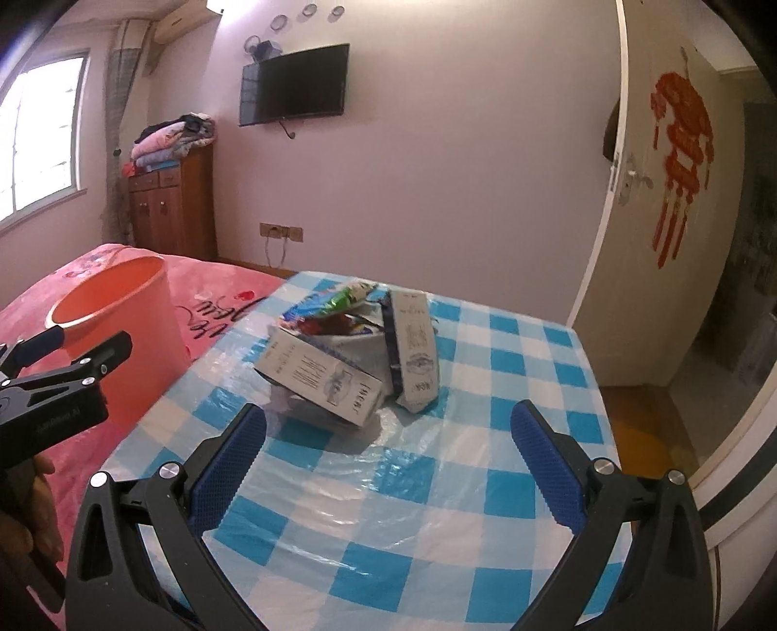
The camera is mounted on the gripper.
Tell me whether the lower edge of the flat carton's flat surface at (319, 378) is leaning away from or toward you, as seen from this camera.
Toward

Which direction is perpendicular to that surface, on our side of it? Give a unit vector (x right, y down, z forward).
[0.14, -0.46, -0.88]

